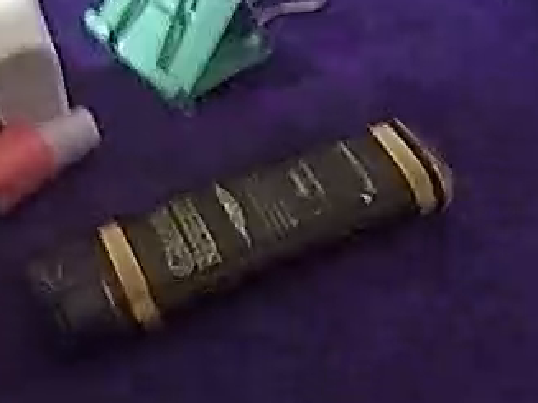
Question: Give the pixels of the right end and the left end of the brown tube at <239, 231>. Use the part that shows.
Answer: <441, 153> and <43, 318>

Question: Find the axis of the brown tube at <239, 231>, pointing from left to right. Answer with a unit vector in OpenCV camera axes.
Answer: x=0.90, y=-0.34, z=0.26

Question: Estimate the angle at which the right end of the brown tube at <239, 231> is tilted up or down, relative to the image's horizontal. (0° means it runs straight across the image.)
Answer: up by 23 degrees

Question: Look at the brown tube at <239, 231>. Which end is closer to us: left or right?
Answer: the left end

